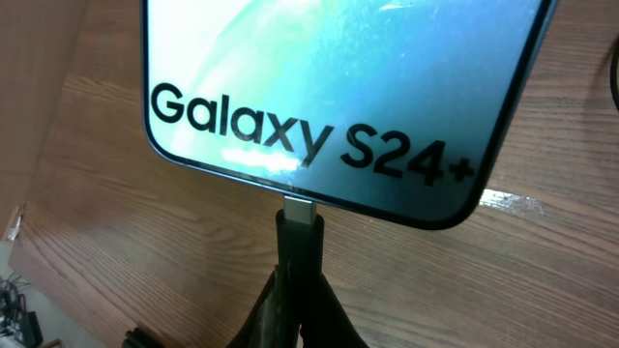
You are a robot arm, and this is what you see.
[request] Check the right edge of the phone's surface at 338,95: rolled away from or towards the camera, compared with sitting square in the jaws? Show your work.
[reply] Normal (right, down, forward): (-0.23, 0.27, -0.93)
Line between the fingertips: (1.00, 0.01, 0.00)
Result: towards
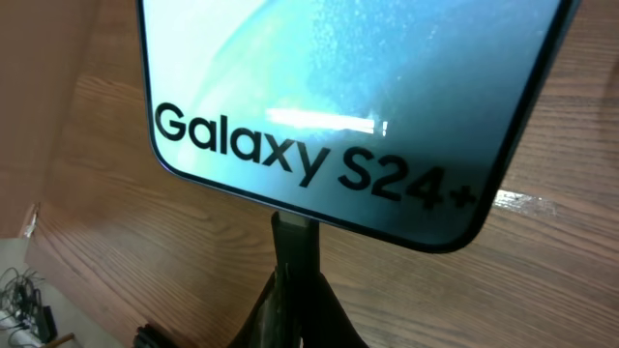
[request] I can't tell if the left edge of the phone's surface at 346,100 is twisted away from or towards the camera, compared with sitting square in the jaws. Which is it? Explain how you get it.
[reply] Normal (right, down, forward): (-0.35, 0.32, -0.88)
Line between the fingertips: (1.00, 0.01, 0.00)
Result: away
